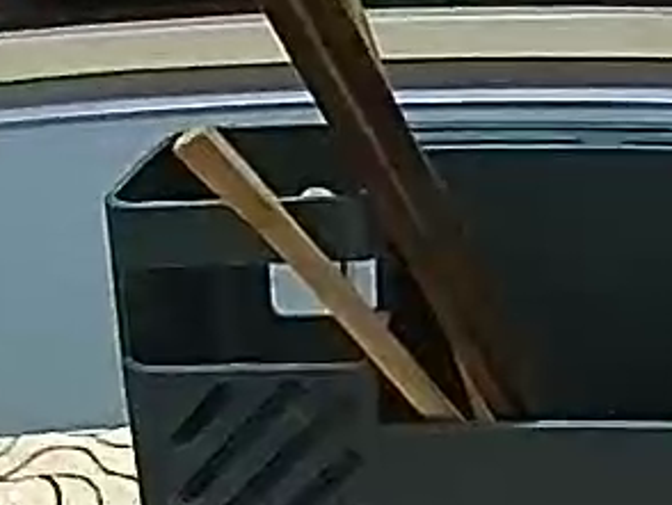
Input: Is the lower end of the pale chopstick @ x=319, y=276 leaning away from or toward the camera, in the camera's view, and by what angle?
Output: 23 degrees away.
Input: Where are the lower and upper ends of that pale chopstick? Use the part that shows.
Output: x=451, y=425 and x=187, y=128
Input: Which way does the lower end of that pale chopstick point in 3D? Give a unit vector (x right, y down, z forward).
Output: [0.60, 0.70, 0.38]
